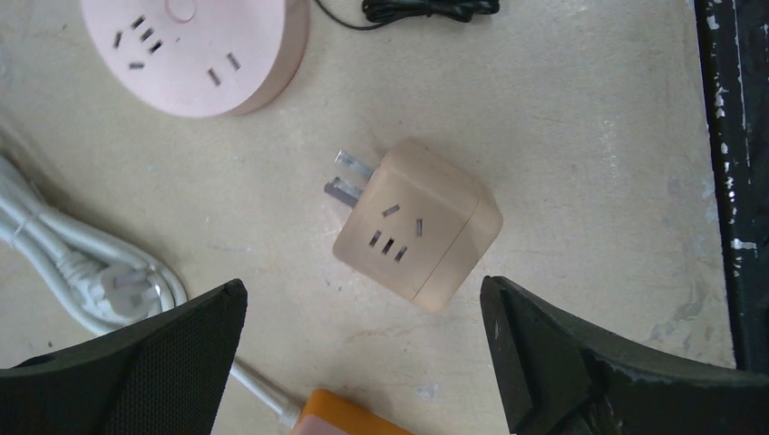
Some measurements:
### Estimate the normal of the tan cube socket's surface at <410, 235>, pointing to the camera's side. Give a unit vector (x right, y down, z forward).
(-0.10, 0.27, -0.96)

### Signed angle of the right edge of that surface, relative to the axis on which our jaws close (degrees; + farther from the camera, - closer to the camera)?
-6

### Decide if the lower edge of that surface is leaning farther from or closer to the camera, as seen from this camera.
Farther.

